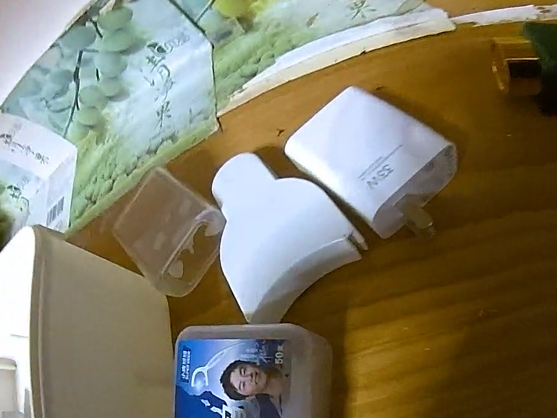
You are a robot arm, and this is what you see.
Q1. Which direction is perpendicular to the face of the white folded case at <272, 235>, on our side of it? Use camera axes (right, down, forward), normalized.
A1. [-0.49, -0.48, -0.73]

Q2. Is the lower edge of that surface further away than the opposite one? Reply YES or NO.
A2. NO

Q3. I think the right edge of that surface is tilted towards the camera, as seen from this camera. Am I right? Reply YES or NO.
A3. YES

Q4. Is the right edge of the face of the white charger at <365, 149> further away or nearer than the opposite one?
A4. Nearer.

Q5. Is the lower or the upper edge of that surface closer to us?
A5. The lower edge.

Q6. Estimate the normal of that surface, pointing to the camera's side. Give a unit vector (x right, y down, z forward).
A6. [-0.46, -0.39, -0.79]

